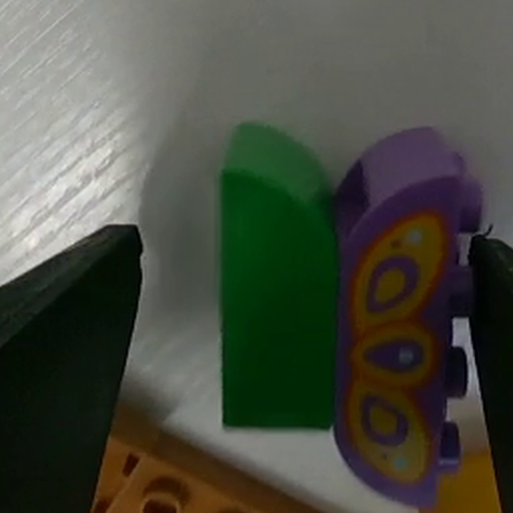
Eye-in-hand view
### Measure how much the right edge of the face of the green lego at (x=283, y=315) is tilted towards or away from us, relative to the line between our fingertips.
Towards us by 2°

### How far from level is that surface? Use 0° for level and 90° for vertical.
2°

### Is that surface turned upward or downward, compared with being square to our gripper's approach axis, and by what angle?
Upward by 34°

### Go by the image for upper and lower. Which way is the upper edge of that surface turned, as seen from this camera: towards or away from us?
Towards us

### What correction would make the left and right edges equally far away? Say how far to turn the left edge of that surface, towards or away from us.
Turn it towards us by 6°

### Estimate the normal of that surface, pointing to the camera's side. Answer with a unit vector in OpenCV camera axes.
[-0.13, 0.40, -0.91]

